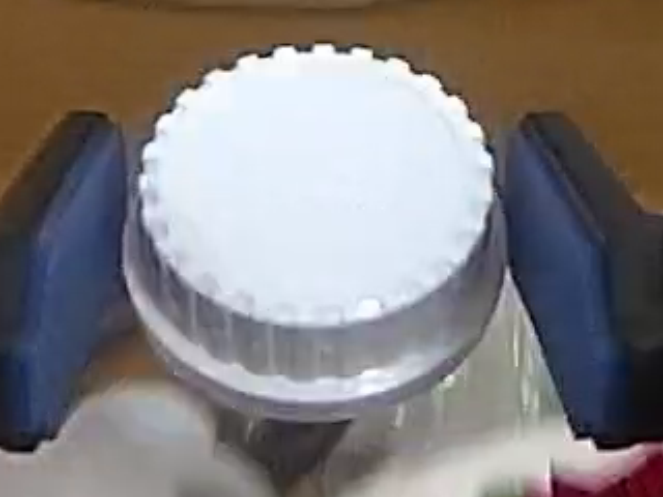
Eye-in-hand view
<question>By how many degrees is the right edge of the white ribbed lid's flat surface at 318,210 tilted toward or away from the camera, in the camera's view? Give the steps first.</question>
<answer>Normal (right, down, forward): x=-0.04, y=-0.61, z=-0.79
Result: 4 degrees toward</answer>
